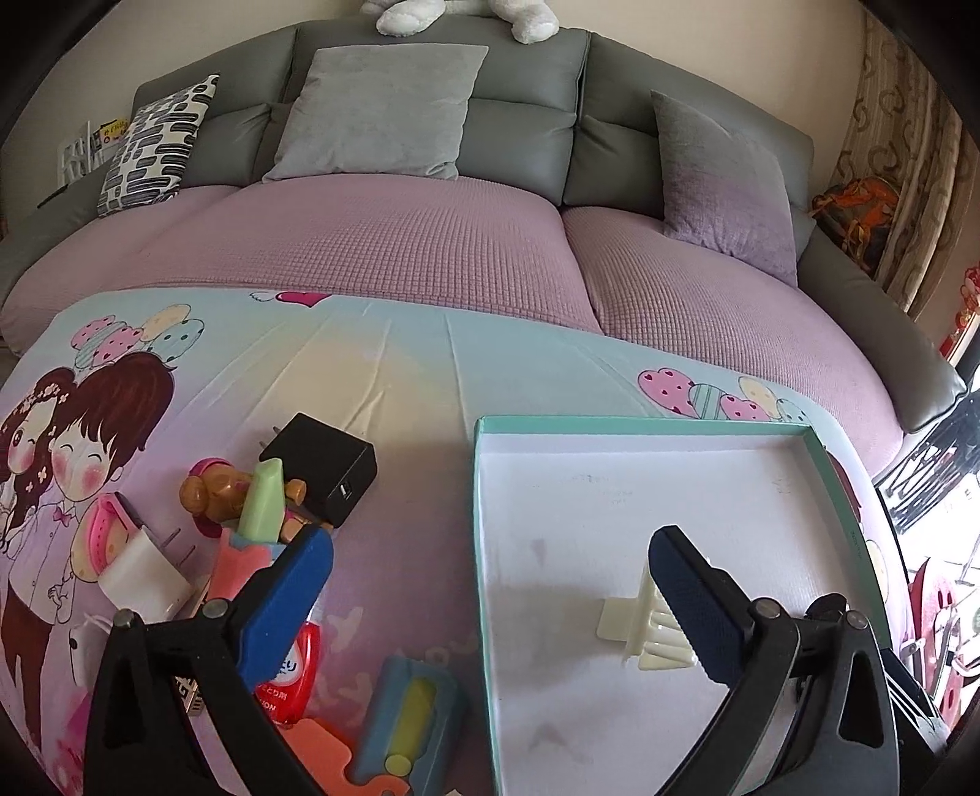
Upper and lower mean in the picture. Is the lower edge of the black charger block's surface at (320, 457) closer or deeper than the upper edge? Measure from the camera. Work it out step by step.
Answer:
Normal (right, down, forward): [0.09, -0.72, -0.69]
Result: closer
